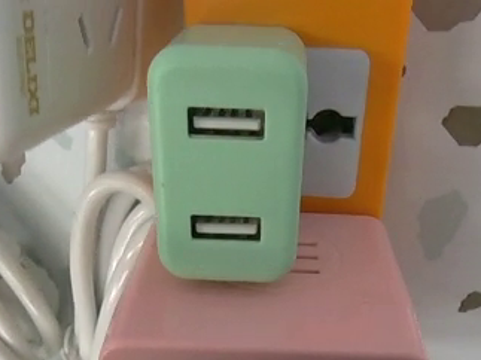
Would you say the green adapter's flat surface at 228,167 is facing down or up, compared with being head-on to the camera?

Down

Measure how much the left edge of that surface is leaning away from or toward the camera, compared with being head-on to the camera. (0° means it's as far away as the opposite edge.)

Away by 2°

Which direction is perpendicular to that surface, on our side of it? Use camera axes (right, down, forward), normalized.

x=-0.01, y=0.27, z=-0.96

